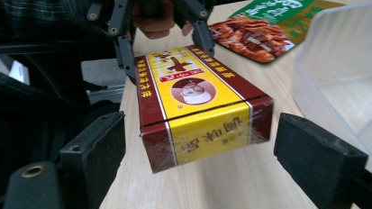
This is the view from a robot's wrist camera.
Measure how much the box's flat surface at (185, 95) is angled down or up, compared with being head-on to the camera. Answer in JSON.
{"direction": "up", "degrees": 60}
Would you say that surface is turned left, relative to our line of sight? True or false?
true
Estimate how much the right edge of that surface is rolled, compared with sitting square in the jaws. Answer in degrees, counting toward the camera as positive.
9
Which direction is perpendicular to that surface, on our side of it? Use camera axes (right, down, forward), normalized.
x=-0.13, y=-0.83, z=-0.54
